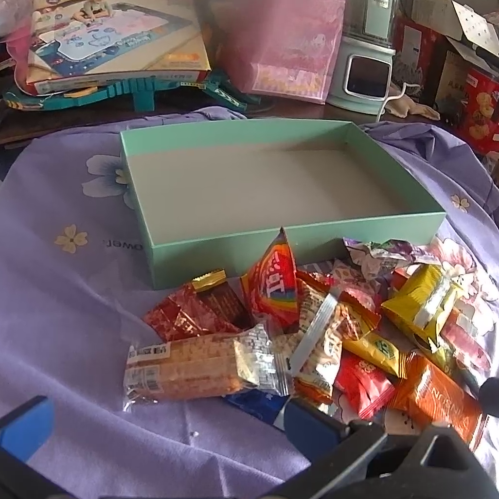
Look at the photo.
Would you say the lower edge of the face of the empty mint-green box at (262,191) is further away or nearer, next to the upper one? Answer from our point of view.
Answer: Nearer
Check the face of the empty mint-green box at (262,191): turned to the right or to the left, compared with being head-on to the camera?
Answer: To the right
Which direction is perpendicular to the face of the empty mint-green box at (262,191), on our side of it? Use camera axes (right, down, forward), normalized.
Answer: x=0.15, y=-0.71, z=-0.69
